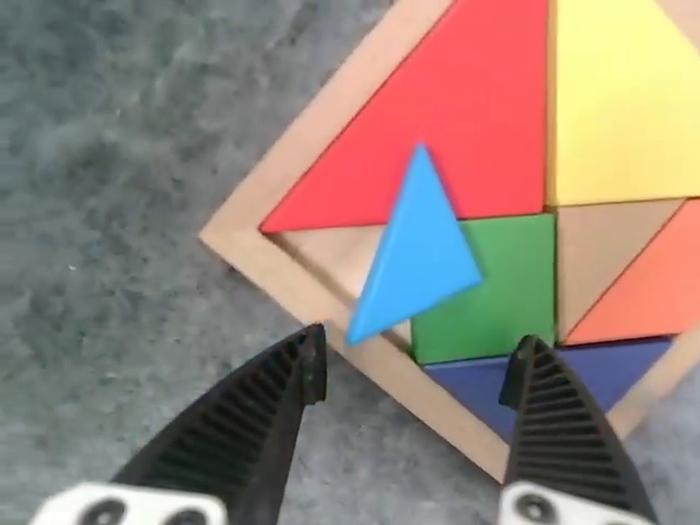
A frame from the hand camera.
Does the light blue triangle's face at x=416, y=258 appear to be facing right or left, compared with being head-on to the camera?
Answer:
right
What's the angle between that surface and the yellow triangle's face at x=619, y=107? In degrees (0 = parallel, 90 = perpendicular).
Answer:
2°
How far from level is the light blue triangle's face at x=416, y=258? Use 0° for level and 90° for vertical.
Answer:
2°
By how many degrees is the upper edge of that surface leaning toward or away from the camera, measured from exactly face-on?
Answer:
7° toward the camera
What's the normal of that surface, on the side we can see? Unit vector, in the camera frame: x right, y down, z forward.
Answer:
[0.09, 0.13, -0.99]
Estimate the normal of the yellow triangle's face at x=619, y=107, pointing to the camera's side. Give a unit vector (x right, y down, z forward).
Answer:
[0.05, 0.14, -0.99]
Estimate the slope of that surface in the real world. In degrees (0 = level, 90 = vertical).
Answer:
2°
